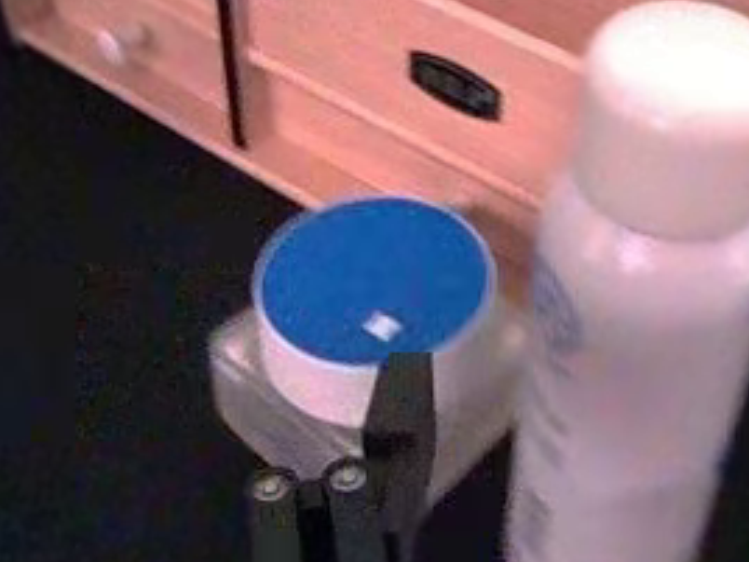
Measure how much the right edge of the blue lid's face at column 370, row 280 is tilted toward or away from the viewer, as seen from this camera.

toward by 4 degrees

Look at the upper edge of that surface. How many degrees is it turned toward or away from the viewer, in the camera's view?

away by 44 degrees

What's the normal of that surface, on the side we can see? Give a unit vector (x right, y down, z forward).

(-0.05, -0.70, -0.71)

